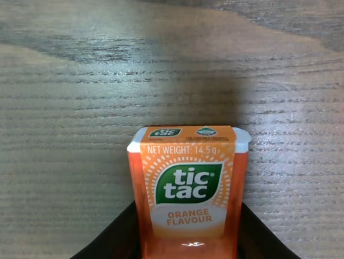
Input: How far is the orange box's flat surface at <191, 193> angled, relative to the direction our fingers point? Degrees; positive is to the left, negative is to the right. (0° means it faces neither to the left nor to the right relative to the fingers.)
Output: -5
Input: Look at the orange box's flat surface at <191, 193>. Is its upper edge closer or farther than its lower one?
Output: closer
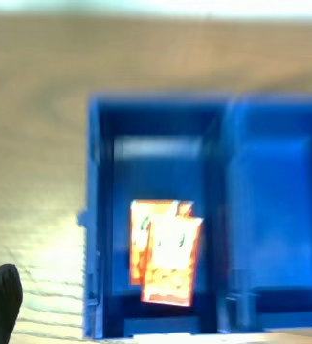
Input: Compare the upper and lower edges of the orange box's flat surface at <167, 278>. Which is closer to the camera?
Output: upper
